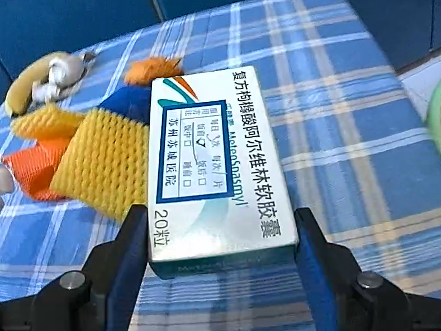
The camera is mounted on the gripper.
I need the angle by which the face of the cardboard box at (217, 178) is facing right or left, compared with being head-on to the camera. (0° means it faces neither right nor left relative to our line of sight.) 7 deg left
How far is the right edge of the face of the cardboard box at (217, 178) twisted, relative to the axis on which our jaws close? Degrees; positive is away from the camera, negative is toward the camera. -5
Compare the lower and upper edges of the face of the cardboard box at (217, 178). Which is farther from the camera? upper
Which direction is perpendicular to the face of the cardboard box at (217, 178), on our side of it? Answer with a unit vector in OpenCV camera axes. [-0.10, -0.54, -0.84]
